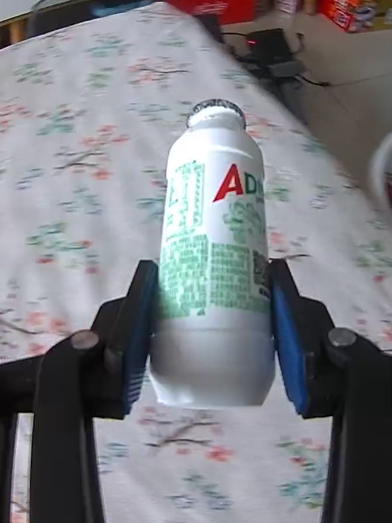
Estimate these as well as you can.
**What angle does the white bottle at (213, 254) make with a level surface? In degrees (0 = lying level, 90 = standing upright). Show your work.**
Ends: lower (211, 408); upper (215, 99)
Axis, upper to lower (right, down, forward): [-0.03, 0.93, -0.37]
Up: [0.02, -0.40, -0.92]
Result: 2 degrees

